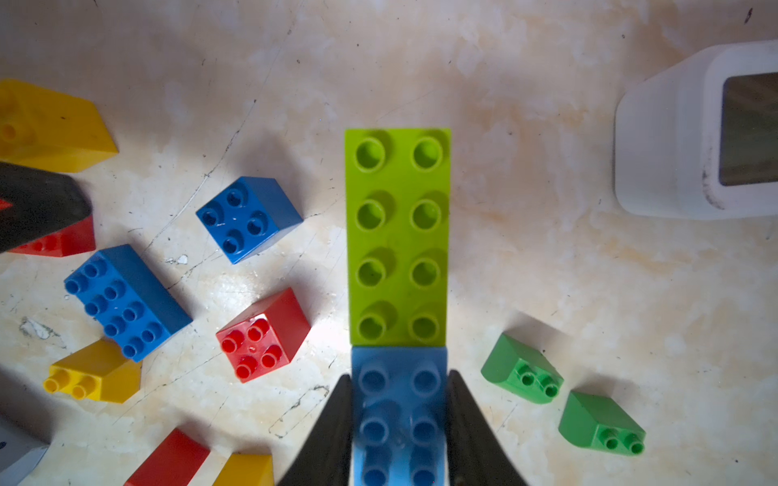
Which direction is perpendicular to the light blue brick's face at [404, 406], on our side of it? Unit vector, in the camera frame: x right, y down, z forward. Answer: x=-0.01, y=0.06, z=-1.00
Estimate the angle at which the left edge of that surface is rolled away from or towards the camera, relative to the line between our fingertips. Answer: 0°
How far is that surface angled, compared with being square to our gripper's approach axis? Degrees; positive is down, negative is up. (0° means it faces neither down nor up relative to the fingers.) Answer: -24
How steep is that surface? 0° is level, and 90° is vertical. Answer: 7°
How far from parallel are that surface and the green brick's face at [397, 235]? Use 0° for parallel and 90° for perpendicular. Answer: 4°
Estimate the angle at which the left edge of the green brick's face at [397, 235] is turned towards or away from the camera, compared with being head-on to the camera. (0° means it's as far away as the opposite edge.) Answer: 0°
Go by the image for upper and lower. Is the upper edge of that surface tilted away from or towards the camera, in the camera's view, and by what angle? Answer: towards by 6°
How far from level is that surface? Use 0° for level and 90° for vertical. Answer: 3°
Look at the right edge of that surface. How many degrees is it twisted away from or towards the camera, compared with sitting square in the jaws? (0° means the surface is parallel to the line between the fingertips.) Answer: towards by 1°
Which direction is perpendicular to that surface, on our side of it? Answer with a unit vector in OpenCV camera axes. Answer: x=-0.04, y=0.13, z=-0.99
